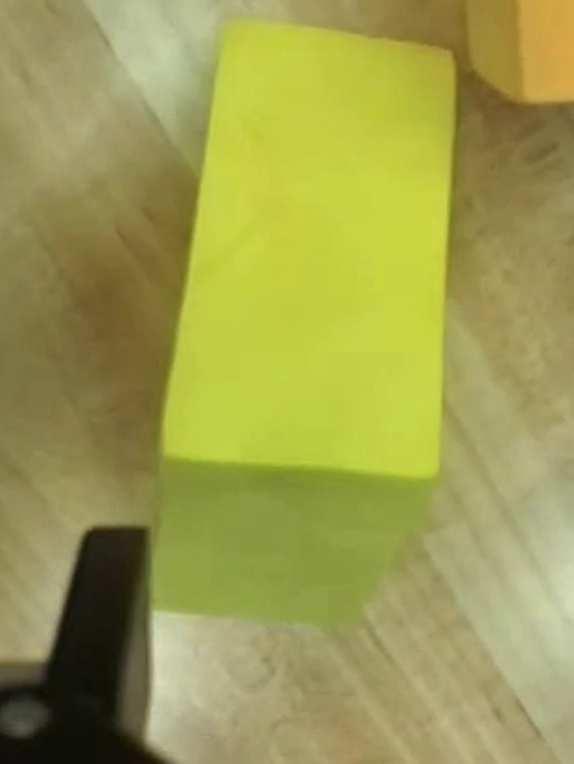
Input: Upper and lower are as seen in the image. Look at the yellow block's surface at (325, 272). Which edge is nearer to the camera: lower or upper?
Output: lower
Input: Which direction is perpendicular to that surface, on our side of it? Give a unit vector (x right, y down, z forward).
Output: x=0.11, y=-0.43, z=-0.90
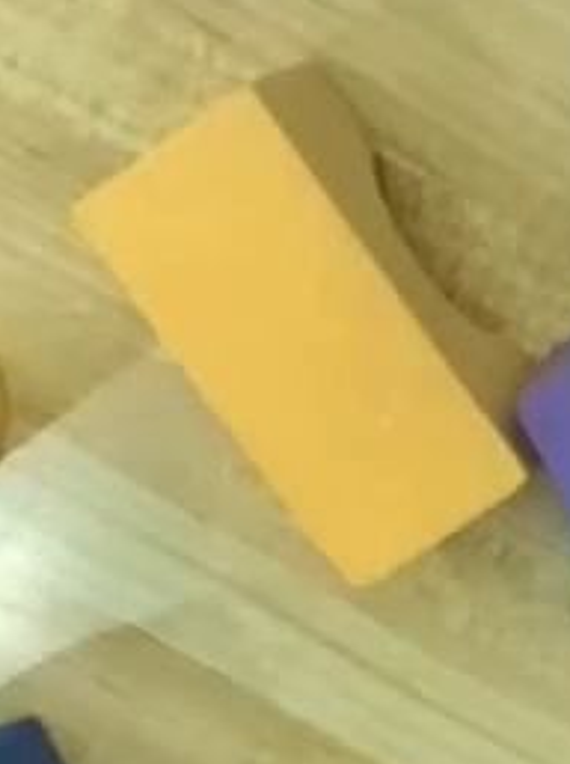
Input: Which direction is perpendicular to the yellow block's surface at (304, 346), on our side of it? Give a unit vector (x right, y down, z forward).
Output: x=-0.31, y=0.19, z=-0.93
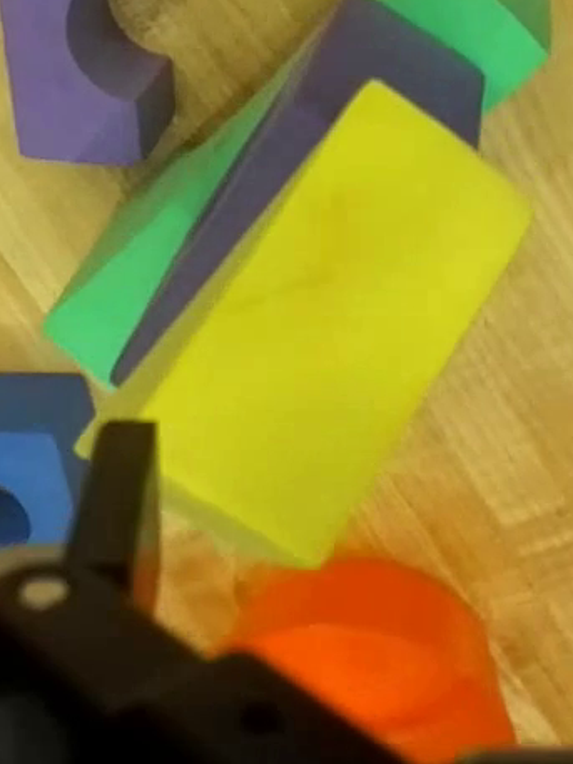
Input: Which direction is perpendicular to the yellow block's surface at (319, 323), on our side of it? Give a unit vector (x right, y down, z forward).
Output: x=0.23, y=-0.09, z=-0.97
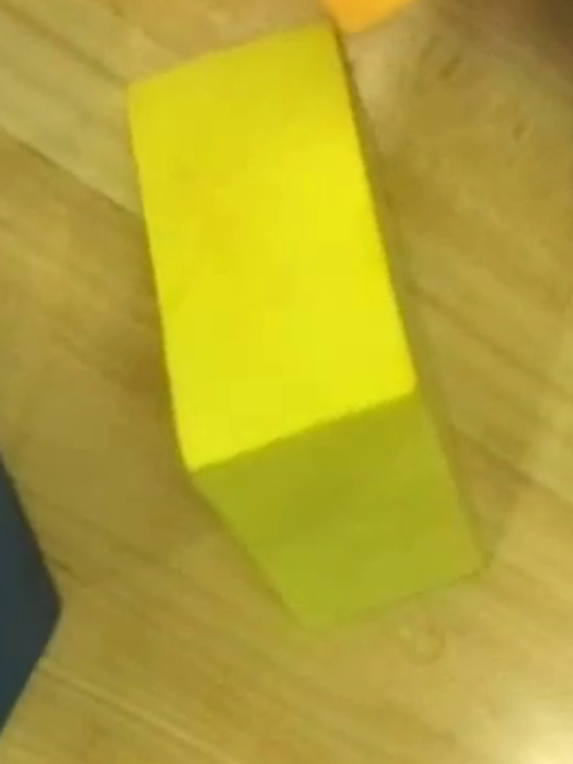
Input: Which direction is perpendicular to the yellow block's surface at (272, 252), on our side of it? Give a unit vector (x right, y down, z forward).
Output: x=-0.28, y=-0.46, z=-0.84
